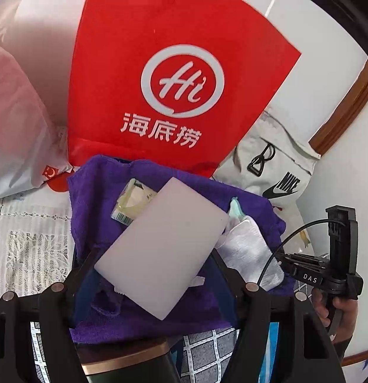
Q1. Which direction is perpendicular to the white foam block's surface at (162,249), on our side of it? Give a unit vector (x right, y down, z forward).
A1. [0.24, -0.49, -0.84]

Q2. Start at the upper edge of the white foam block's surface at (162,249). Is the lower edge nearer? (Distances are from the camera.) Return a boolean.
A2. True

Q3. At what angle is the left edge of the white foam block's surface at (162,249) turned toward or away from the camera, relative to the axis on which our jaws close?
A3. 5 degrees toward.

